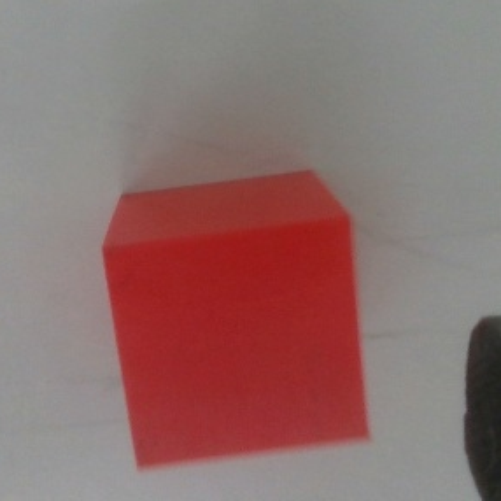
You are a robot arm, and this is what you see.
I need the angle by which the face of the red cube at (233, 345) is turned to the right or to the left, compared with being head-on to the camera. right by 3 deg
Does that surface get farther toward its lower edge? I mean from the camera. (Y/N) Y
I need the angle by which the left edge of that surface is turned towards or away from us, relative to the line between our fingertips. towards by 2 deg
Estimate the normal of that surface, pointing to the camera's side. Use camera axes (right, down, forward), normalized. [0.08, 0.20, -0.98]
